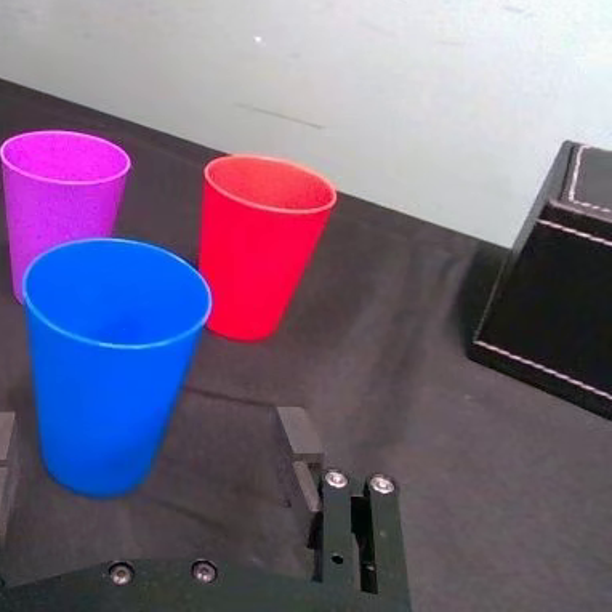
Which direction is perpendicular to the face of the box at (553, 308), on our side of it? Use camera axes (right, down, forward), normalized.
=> x=-0.35, y=0.44, z=-0.82
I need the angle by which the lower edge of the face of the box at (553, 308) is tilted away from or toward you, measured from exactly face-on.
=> away from me by 26 degrees
